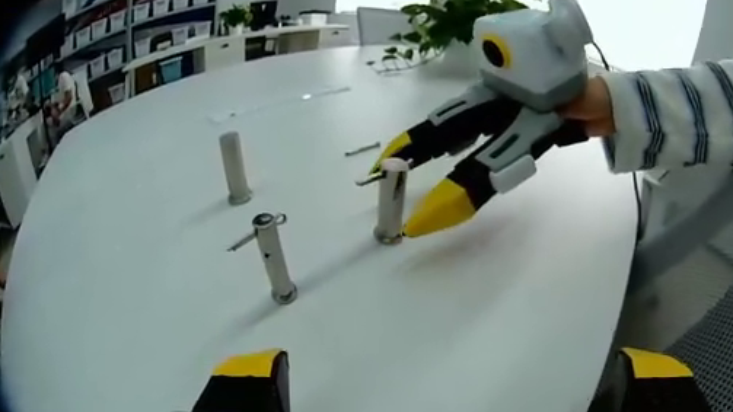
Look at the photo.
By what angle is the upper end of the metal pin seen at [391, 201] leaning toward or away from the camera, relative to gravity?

0 deg

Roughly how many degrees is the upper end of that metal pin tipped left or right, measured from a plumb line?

right by 1 deg

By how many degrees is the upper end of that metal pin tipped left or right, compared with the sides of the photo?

right by 5 deg

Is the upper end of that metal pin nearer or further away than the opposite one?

nearer

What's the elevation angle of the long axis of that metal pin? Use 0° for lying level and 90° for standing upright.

89 deg

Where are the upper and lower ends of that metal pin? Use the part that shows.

[396, 158] and [388, 244]

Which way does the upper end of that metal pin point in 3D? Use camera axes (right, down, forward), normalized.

[0.03, -0.81, -0.59]

